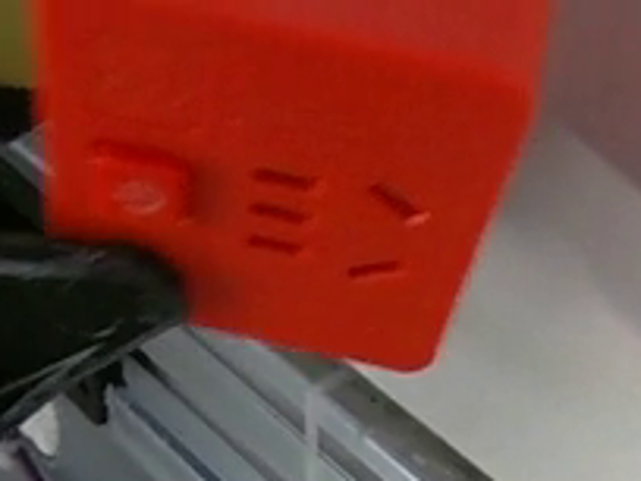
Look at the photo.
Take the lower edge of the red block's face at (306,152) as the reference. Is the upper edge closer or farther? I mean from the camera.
closer
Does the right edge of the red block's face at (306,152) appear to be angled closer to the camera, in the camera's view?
yes
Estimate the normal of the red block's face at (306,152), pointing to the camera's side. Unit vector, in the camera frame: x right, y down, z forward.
(-0.15, 0.73, -0.67)
